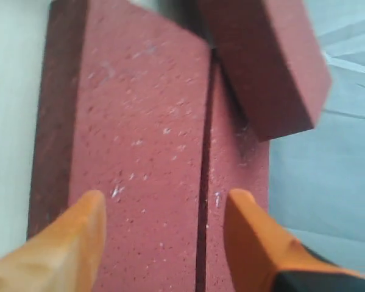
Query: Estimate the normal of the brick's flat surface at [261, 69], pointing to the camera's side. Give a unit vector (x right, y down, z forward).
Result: x=-0.46, y=0.46, z=-0.76
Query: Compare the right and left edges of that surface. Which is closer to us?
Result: Right
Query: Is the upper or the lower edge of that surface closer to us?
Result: Upper
